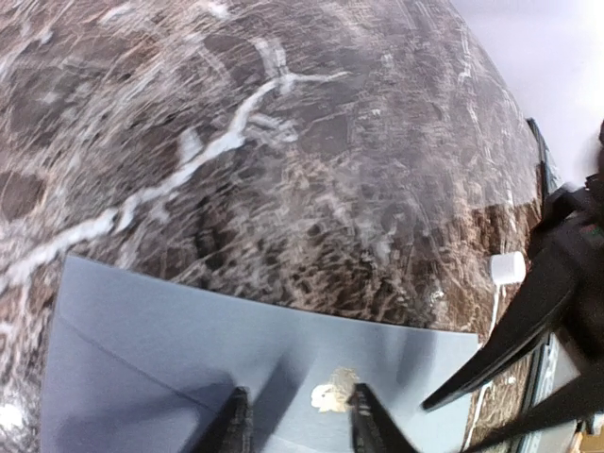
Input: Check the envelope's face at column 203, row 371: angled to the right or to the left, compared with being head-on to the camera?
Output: Right
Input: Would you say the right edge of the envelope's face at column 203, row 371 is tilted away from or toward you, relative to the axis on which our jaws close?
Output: Away
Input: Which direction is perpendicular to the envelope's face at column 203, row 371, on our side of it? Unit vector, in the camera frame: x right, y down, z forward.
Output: (0.55, -0.22, -0.81)
